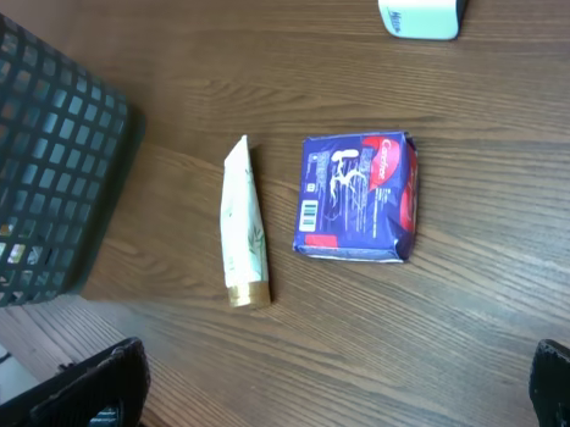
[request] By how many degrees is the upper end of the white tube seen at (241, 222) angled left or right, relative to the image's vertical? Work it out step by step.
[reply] Ends: upper (233, 136); lower (249, 308)
Result: 5° left
